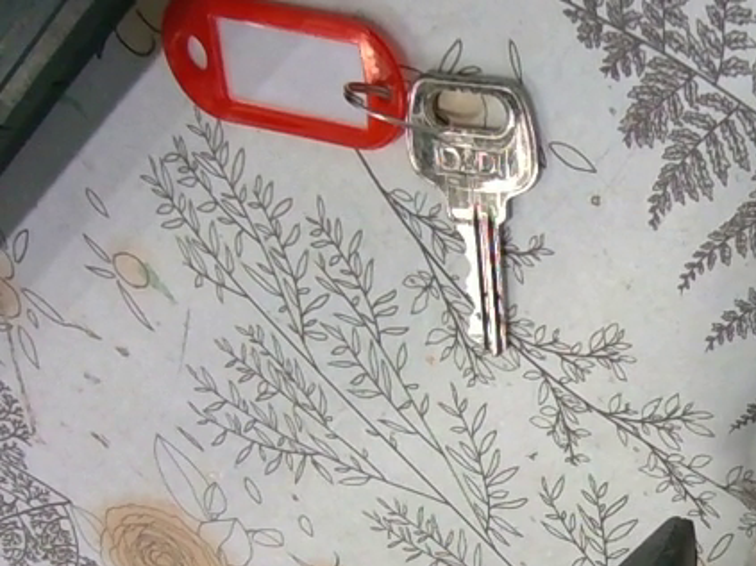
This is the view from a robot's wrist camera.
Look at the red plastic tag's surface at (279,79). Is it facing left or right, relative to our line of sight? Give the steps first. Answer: Normal (right, down, forward): (-0.59, 0.26, -0.77)
Result: Left
